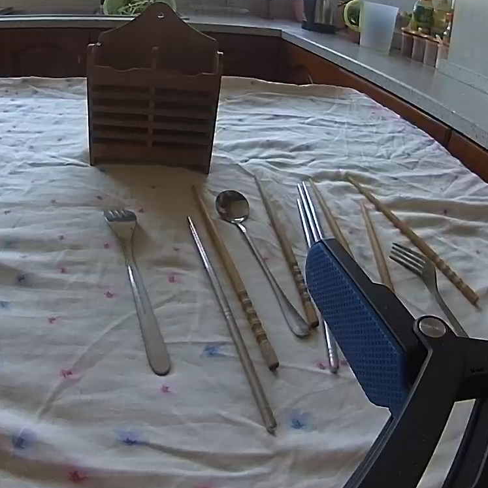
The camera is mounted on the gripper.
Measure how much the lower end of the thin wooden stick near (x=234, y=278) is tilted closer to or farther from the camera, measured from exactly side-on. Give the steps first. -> Ends: lower (x=276, y=369); upper (x=191, y=186)
Axis, upper to lower (right, down, forward): [0.34, 0.61, -0.71]
Result: closer by 45°
